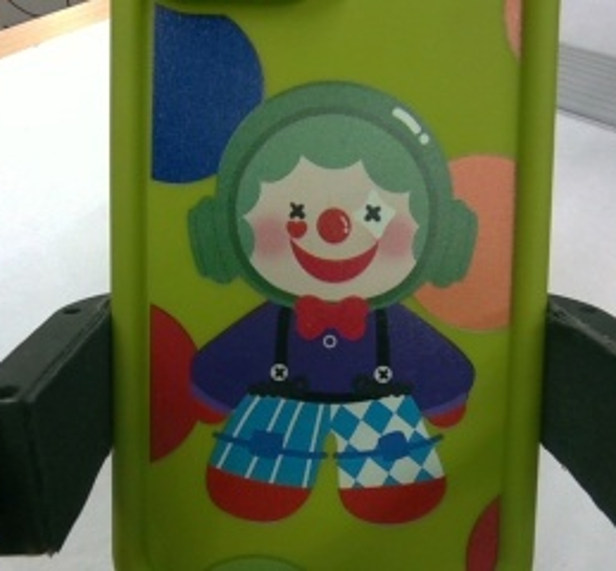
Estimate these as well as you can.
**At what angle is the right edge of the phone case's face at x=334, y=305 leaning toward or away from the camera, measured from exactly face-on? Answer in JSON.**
{"direction": "away", "degrees": 5}

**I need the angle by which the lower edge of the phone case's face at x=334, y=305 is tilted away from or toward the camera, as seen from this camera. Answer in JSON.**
{"direction": "away", "degrees": 7}

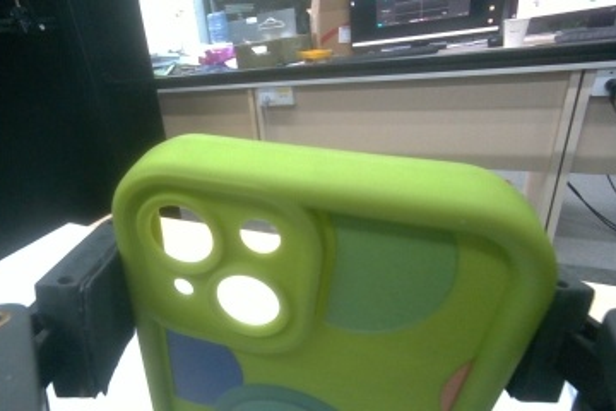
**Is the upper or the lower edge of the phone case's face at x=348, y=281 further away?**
the lower edge

